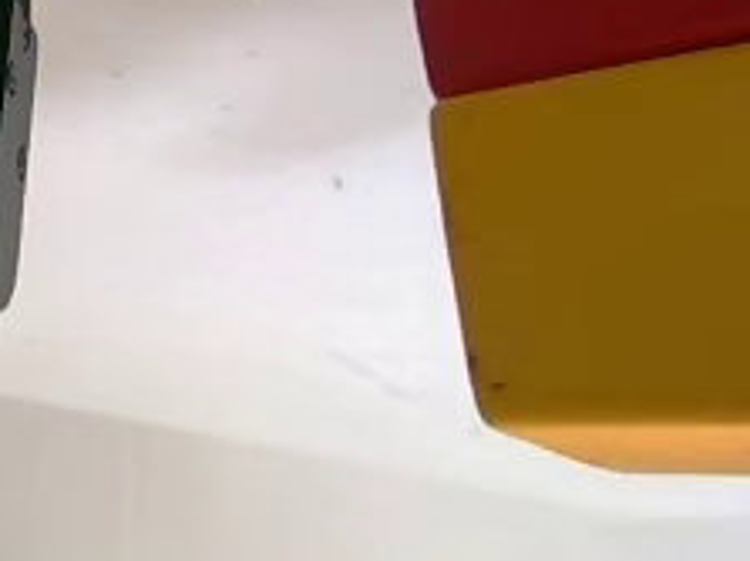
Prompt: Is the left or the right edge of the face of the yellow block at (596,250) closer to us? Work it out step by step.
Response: Normal (right, down, forward): x=-0.56, y=-0.16, z=-0.81
Result: the right edge

